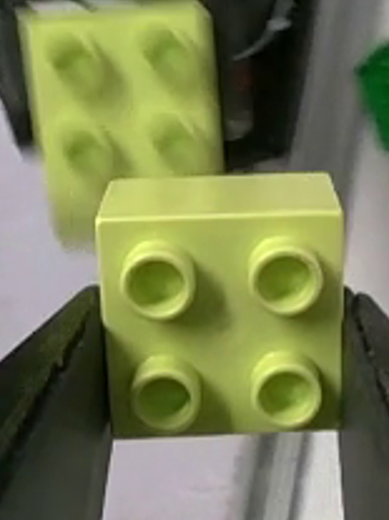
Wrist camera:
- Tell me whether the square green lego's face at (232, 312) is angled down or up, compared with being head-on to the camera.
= down
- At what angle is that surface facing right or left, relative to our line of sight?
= 0°
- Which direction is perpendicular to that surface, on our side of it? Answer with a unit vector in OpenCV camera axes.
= x=-0.04, y=0.35, z=-0.94
